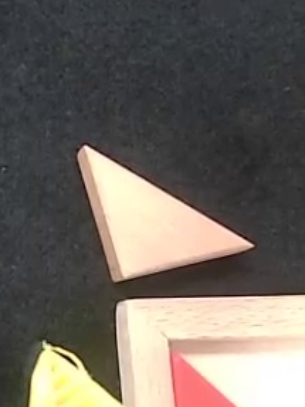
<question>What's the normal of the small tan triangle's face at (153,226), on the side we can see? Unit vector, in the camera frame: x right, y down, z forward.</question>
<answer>x=0.34, y=-0.29, z=-0.89</answer>
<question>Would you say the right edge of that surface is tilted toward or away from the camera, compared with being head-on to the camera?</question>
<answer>away from the camera</answer>
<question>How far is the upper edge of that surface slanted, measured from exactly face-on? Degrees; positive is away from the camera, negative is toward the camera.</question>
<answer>16</answer>
